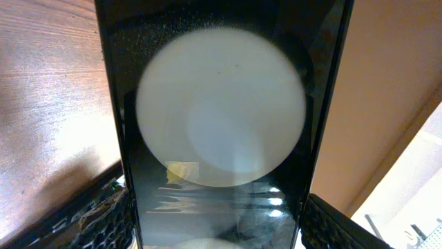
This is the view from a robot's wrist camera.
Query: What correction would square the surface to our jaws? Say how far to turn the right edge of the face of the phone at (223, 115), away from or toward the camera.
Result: 0°
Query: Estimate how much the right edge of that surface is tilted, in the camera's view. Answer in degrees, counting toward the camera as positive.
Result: -1
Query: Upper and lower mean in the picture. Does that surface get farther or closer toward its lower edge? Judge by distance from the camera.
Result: Farther
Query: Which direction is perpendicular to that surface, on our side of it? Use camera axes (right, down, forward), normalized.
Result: x=0.00, y=0.39, z=-0.92
